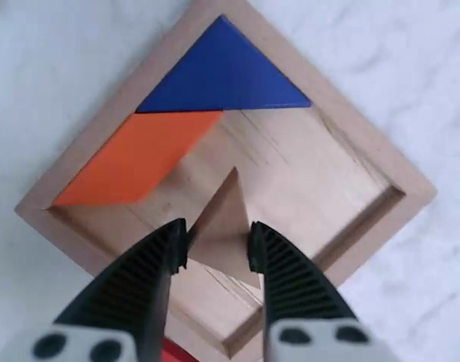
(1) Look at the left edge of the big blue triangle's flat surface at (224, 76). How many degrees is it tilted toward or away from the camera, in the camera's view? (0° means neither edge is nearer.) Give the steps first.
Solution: Normal (right, down, forward): x=0.02, y=0.17, z=-0.99
Result: 0 degrees
